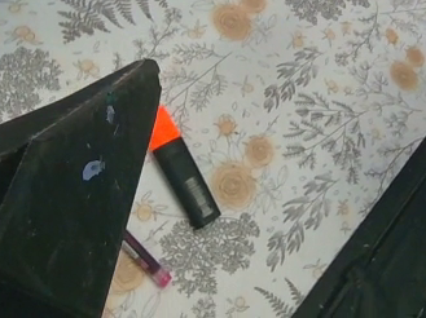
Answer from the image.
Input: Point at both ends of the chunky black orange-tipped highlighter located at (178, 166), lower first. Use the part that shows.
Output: (205, 224) and (152, 110)
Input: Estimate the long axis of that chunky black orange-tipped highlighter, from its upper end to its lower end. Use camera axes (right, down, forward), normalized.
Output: x=0.45, y=0.88, z=-0.11
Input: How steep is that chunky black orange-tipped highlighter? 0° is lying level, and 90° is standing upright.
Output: 2°
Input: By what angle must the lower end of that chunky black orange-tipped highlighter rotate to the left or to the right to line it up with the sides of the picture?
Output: Turn it 25° left
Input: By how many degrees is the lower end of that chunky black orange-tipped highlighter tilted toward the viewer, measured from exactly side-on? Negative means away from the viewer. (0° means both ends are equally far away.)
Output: 8
